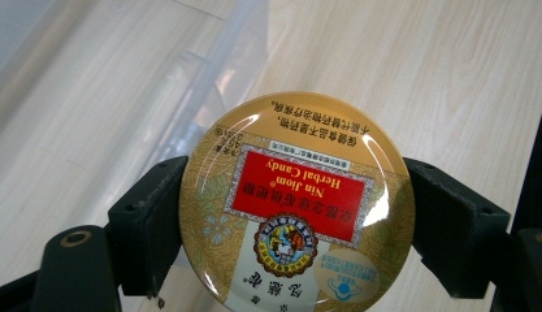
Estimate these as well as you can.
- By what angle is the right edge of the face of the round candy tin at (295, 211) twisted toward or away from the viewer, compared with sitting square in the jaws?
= 1° toward
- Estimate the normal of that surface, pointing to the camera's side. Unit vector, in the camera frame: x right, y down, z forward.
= (0.00, -0.08, -1.00)
